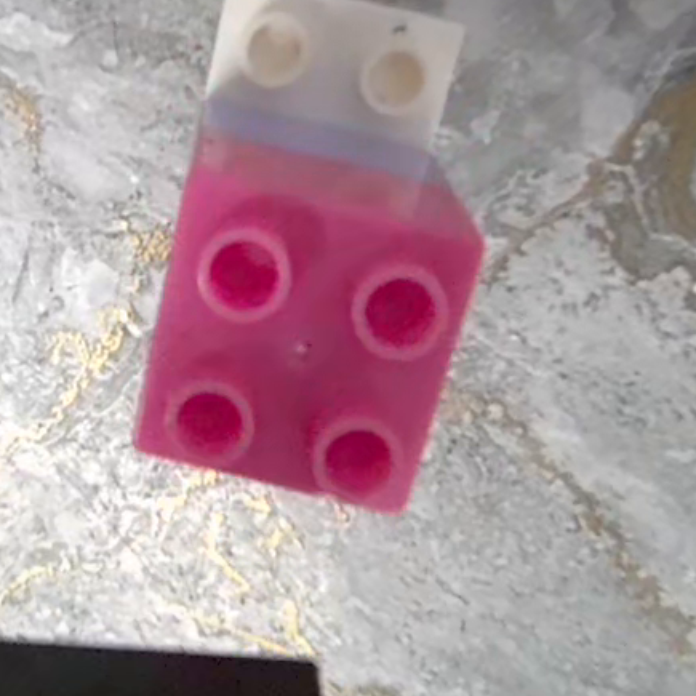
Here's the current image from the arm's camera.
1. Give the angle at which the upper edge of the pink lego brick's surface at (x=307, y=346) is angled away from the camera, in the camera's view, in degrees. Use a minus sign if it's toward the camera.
-18
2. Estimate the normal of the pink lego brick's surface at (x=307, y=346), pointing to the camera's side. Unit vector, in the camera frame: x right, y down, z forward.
x=0.09, y=0.31, z=-0.95
